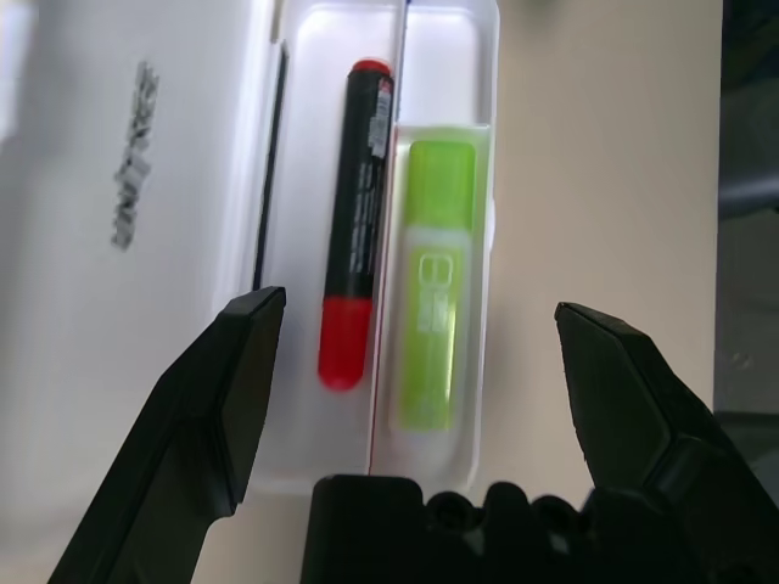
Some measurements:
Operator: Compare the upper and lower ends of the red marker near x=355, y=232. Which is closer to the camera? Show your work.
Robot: Ends: upper x=376, y=60; lower x=336, y=391
Axis, lower to upper (right, down, forward): (0.11, -0.98, 0.13)
Result: lower
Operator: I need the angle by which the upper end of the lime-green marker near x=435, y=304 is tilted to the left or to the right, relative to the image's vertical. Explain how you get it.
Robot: Ends: upper x=449, y=141; lower x=421, y=467
Result: 5° right
